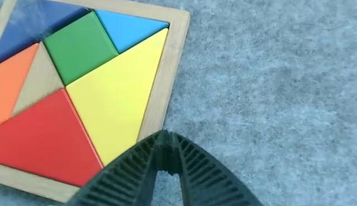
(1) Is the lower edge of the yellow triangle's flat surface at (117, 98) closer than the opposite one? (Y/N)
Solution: Y
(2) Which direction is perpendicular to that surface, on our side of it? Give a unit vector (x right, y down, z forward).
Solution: x=-0.05, y=-0.17, z=-0.98
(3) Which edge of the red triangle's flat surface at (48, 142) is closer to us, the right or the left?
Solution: The right edge
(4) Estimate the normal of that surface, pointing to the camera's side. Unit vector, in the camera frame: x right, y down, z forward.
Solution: x=-0.08, y=-0.14, z=-0.99
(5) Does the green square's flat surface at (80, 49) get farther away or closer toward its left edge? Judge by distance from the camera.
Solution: Farther away
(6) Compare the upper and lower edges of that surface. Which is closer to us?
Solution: The lower edge
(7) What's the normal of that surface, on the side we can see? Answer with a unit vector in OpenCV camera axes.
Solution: x=-0.08, y=-0.19, z=-0.98
